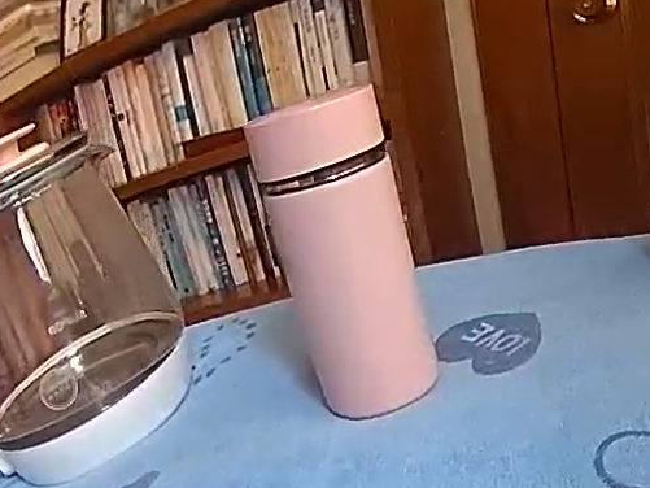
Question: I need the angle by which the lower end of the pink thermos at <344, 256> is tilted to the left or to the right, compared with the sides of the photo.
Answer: right by 14°

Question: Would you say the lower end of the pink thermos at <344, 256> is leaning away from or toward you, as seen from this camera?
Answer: away

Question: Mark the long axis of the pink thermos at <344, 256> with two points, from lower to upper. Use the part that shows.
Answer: <387, 414> and <309, 98>

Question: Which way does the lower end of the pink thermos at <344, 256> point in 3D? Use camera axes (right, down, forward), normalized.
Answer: (0.27, 0.93, 0.25)

